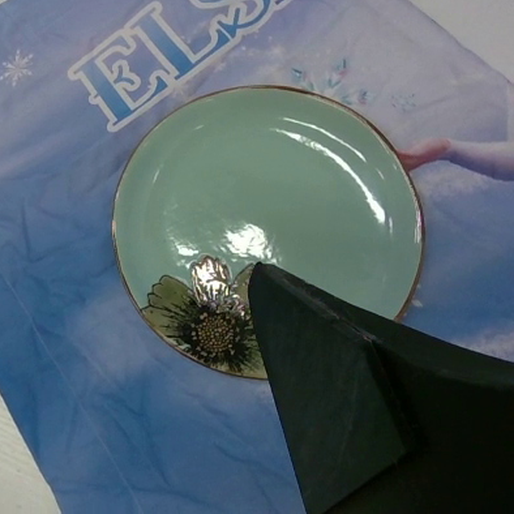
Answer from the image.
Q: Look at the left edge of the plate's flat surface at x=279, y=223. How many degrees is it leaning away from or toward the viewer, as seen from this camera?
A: toward by 4°
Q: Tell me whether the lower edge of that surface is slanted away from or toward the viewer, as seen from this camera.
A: toward
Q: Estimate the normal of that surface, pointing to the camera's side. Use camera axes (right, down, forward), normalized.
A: (0.04, -0.15, -0.99)
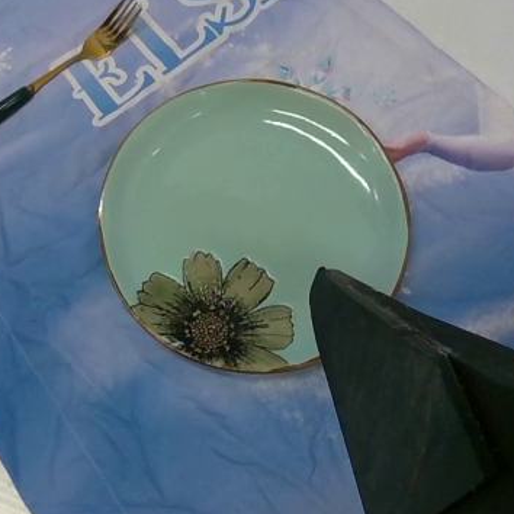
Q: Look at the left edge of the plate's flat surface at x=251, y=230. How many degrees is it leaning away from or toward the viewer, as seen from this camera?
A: toward by 4°
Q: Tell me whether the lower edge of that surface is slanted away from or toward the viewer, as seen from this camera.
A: toward
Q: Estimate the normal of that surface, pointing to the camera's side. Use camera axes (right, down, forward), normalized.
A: (0.07, -0.25, -0.97)
